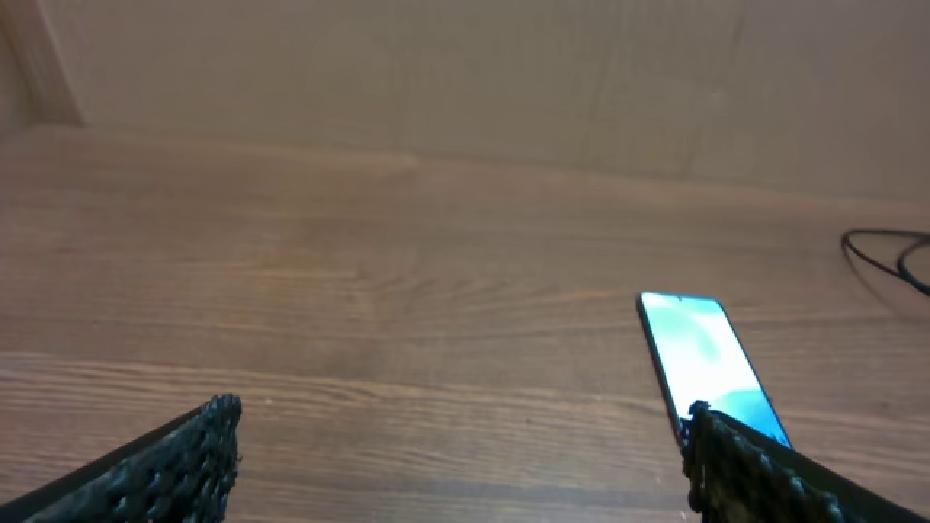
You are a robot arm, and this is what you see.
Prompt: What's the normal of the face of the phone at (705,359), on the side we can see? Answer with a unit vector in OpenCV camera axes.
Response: [0.06, -0.79, -0.61]

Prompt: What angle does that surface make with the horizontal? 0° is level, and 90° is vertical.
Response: 1 degree

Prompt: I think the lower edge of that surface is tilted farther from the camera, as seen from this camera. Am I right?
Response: No

